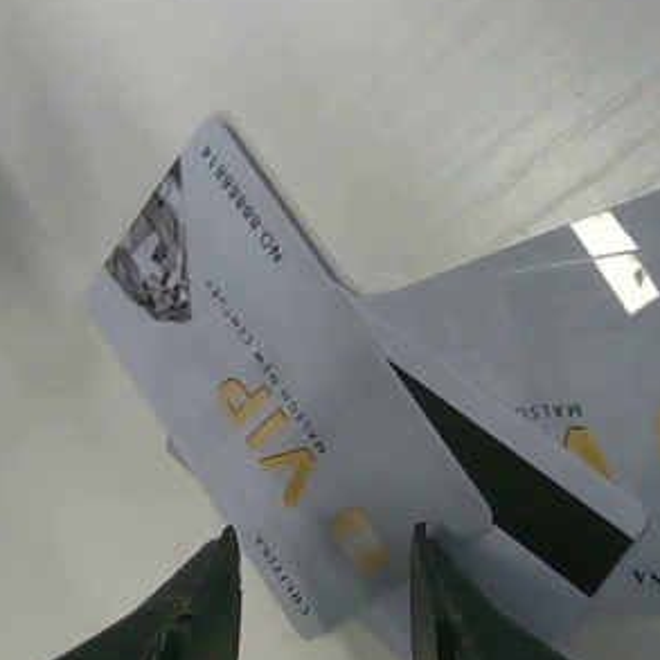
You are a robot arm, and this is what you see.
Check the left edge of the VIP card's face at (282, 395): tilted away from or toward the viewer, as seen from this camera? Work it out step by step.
Normal (right, down, forward): (-0.59, 0.16, -0.79)
Result: away
